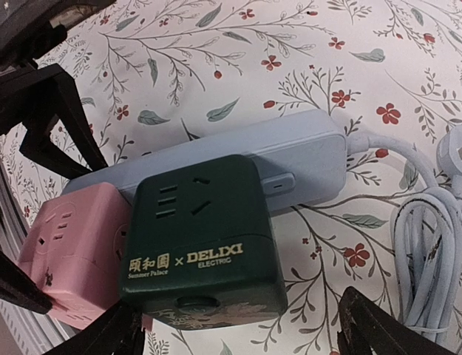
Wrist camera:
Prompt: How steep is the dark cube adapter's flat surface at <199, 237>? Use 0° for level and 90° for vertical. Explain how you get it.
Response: Normal (right, down, forward): (-0.23, -0.68, -0.69)
Up: (-0.27, -0.19, -0.94)
Result: 32 degrees

